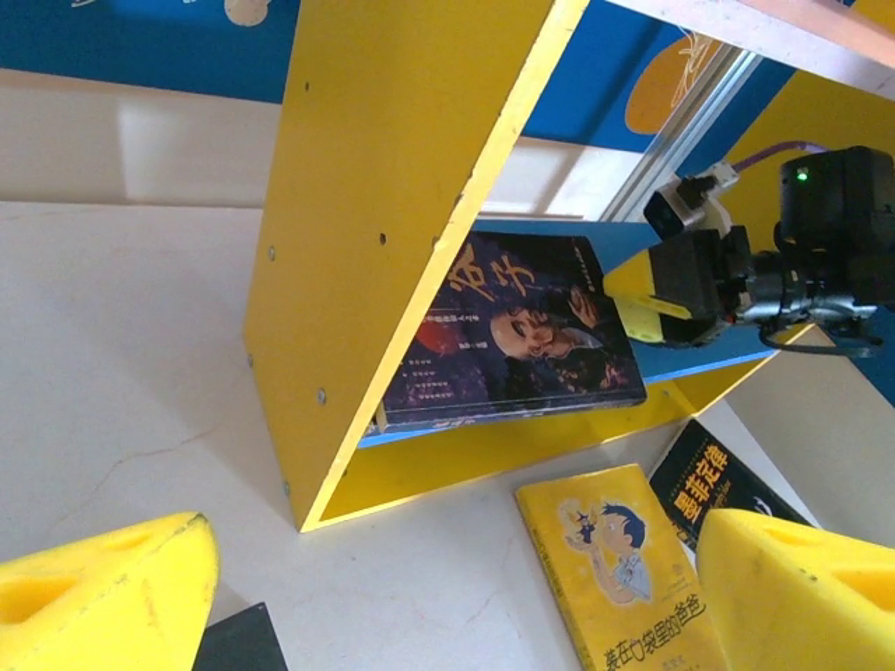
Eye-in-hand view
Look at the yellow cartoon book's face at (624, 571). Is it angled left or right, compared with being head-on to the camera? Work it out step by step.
Normal (right, down, forward): [0.32, -0.61, -0.72]
Result: right

